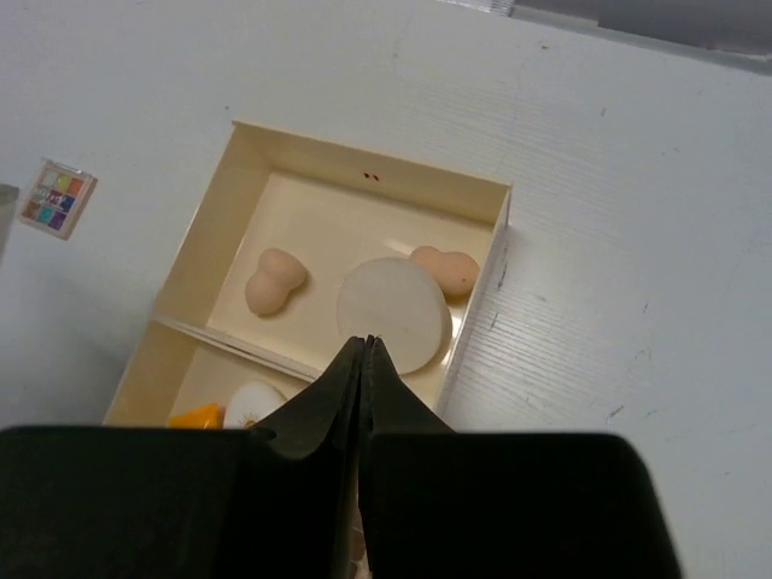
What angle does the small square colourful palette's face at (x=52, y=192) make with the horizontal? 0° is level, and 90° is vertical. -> 2 degrees
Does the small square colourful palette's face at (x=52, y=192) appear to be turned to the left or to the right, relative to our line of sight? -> left
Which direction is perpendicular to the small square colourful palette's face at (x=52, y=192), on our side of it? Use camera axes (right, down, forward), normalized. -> x=-0.24, y=-0.25, z=-0.94
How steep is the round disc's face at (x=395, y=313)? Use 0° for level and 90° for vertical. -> 23 degrees
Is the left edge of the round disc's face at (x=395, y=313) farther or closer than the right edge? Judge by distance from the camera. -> farther
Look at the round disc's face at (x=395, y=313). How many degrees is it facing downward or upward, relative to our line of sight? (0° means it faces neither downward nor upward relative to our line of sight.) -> 9 degrees down
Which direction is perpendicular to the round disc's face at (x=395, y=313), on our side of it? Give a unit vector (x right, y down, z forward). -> x=-0.42, y=0.10, z=-0.90
